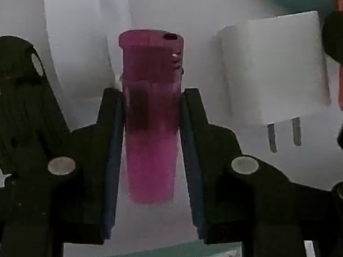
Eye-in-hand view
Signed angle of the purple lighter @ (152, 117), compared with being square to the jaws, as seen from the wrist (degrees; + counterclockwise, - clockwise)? 0
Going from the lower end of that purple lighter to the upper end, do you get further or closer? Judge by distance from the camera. closer
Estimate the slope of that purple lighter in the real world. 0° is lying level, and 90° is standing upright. 17 degrees
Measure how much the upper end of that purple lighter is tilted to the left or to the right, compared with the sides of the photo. right by 1 degree
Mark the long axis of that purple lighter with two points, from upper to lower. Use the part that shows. (153, 29) and (151, 203)
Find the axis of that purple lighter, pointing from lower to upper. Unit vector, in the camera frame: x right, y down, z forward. x=0.02, y=-0.90, z=-0.43
